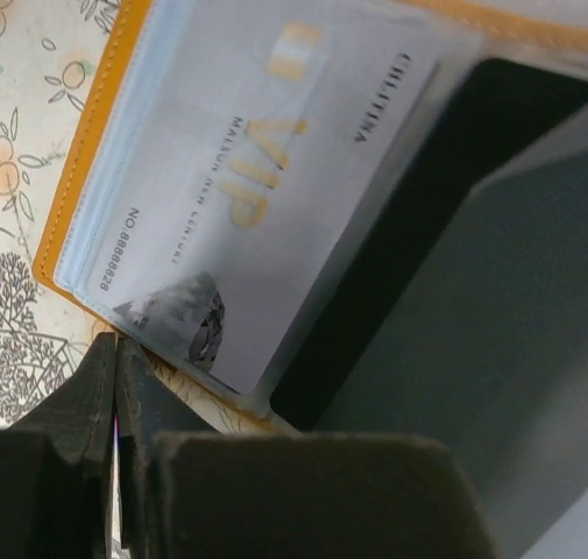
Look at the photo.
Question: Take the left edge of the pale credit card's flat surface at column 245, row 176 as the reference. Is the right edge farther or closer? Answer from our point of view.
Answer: Closer.

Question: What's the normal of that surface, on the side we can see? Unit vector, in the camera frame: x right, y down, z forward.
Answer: [-0.23, 0.11, -0.97]

